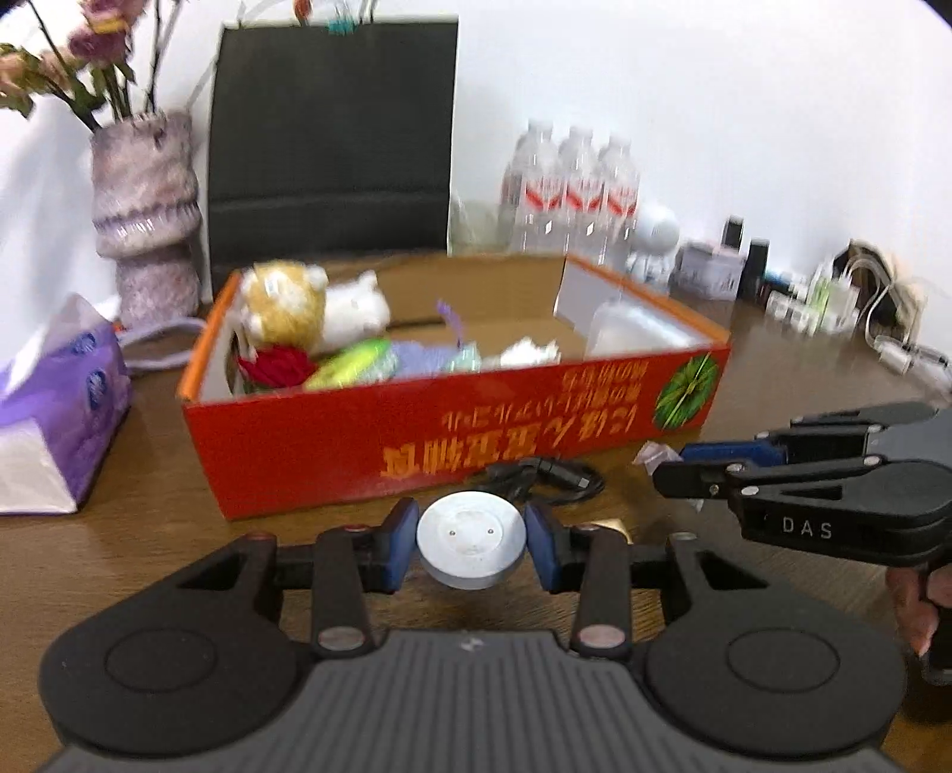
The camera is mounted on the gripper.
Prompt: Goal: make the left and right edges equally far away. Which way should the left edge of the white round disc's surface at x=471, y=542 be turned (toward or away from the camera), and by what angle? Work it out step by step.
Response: Normal (right, down, forward): x=-0.01, y=-0.77, z=-0.63
Result: Turn it toward the camera by 1 degree.

